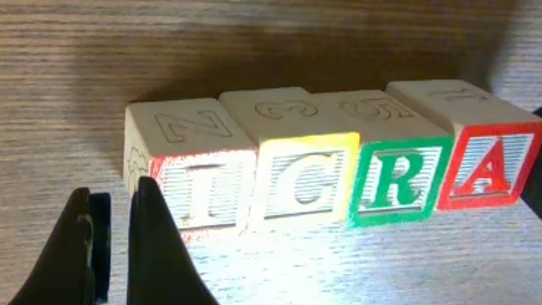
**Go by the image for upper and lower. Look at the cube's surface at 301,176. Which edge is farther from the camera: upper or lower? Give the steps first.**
Normal (right, down, forward): x=0.46, y=0.48, z=-0.75
Result: the lower edge

